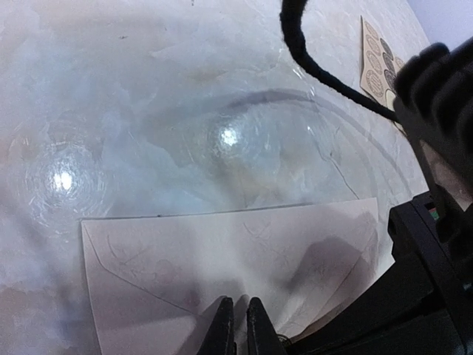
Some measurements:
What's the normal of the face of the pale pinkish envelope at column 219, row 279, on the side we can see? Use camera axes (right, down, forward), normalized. x=0.48, y=-0.17, z=-0.86
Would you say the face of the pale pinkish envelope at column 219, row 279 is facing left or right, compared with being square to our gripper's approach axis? right
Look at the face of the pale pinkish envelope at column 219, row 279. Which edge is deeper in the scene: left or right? the right edge
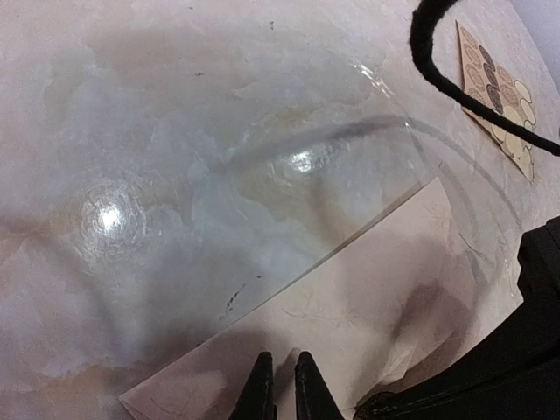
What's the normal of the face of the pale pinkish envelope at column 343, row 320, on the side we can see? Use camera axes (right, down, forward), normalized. x=0.38, y=-0.18, z=-0.91
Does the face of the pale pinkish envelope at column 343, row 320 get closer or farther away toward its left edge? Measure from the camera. closer
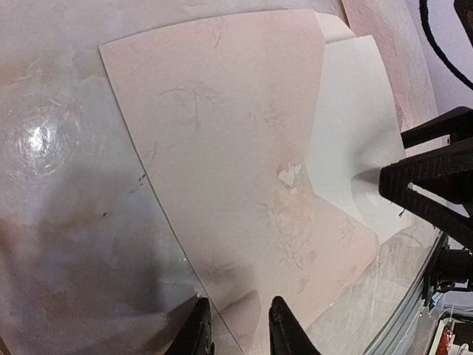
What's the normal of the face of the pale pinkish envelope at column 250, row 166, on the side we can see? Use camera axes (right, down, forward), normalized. x=0.58, y=-0.04, z=-0.81
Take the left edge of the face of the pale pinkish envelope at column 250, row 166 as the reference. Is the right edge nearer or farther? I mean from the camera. farther
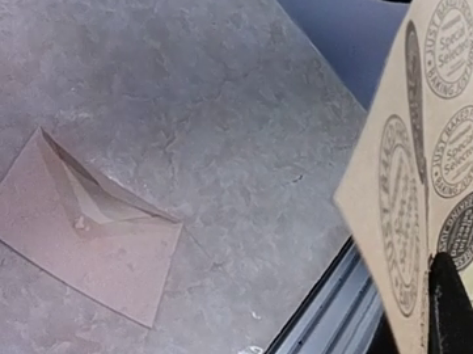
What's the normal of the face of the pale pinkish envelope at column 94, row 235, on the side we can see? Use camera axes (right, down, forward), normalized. x=0.51, y=-0.46, z=-0.73
